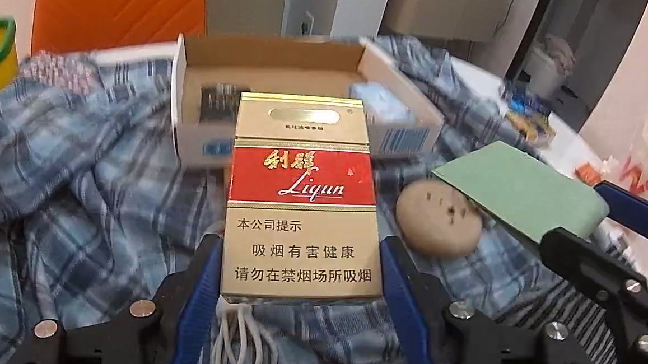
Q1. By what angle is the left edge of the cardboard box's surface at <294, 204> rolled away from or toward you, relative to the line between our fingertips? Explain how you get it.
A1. Normal (right, down, forward): x=0.13, y=-0.48, z=-0.87
Line between the fingertips: x=1.00, y=0.00, z=0.09
Result: 3° toward

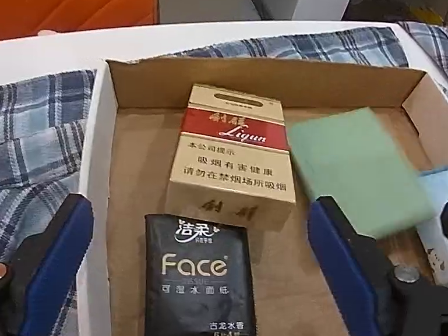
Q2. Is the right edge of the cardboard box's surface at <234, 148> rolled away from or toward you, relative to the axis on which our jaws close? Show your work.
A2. Normal (right, down, forward): x=0.21, y=-0.71, z=-0.67
Line between the fingertips: x=1.00, y=0.00, z=0.09
Result: away

